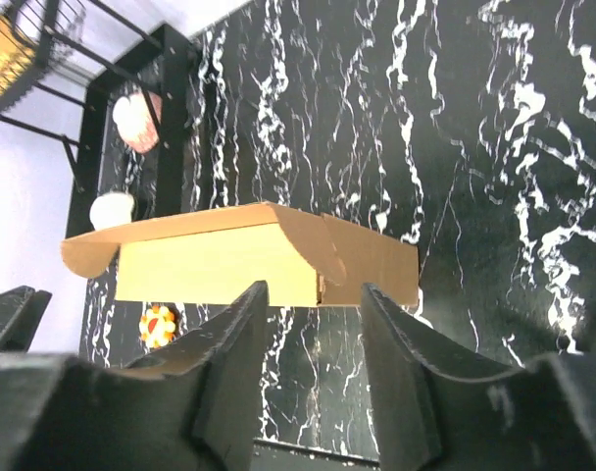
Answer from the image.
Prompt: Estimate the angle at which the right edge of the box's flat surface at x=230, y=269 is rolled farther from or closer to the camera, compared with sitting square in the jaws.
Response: Closer to the camera by 34 degrees.

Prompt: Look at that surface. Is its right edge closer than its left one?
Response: Yes.

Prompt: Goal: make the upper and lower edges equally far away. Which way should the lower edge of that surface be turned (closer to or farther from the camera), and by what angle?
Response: Turn it farther from the camera by 7 degrees.

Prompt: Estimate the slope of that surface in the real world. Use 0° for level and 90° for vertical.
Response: 3 degrees.

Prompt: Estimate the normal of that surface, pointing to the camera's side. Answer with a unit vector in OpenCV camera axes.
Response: [-0.60, -0.15, -0.78]

